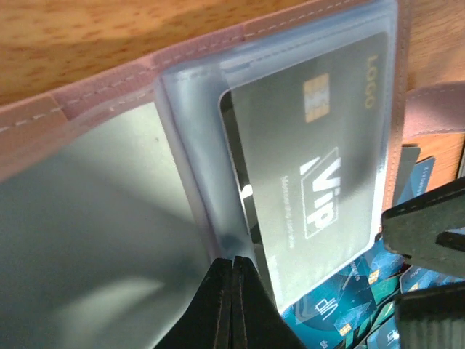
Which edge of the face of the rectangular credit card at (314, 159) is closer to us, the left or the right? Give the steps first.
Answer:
Normal (right, down, forward): [0.45, 0.42, -0.79]
Result: the left edge
